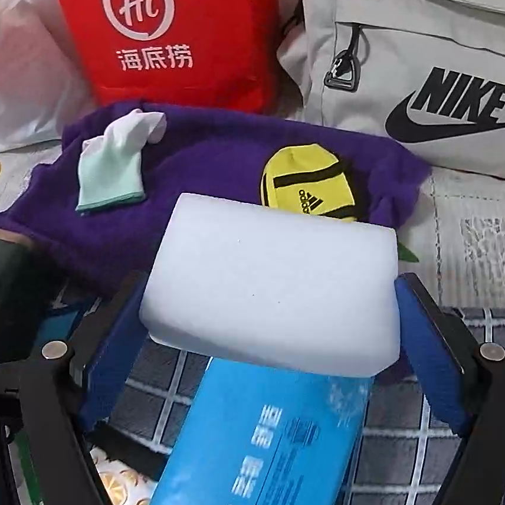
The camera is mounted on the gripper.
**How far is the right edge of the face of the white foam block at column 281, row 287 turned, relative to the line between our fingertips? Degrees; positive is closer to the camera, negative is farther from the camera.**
-5

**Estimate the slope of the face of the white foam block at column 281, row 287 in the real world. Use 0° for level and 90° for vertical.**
11 degrees

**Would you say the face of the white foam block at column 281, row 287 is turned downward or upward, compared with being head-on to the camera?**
up

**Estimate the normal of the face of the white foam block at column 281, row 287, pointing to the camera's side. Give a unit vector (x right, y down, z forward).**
[0.04, -0.46, -0.89]

